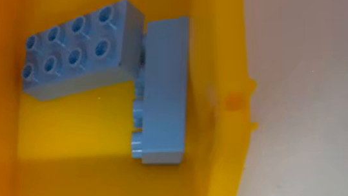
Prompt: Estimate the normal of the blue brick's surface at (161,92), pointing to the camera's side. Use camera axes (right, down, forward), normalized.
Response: (0.00, -0.32, -0.95)

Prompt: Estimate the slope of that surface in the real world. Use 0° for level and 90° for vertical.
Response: 1 deg

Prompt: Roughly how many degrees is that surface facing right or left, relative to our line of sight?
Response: left by 1 deg

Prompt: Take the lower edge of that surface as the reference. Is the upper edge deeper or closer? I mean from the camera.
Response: deeper

